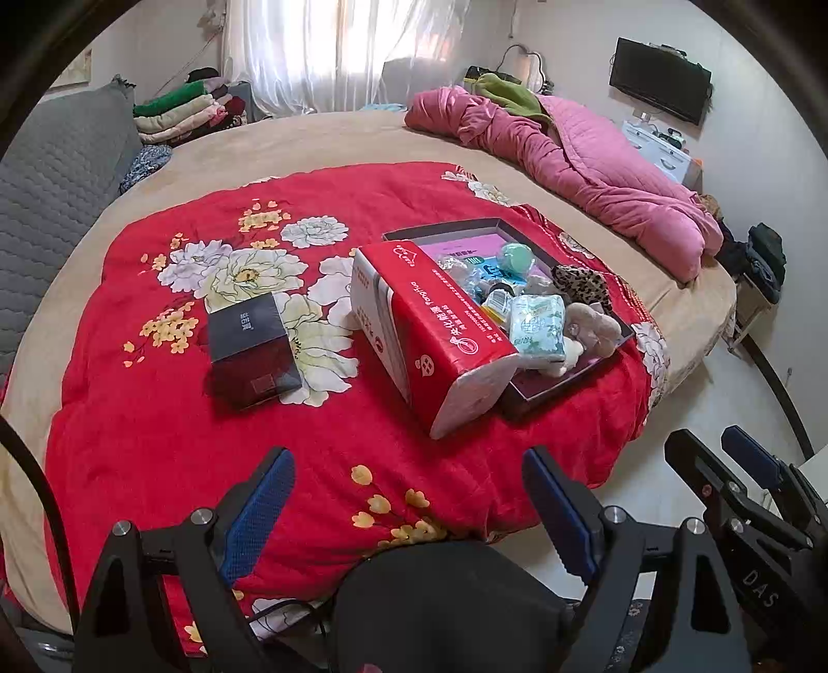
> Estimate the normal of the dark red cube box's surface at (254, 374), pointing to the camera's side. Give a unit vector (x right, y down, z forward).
[0.51, 0.60, -0.62]
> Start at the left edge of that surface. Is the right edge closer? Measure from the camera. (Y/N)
N
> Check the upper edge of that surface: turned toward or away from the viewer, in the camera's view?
Toward the viewer
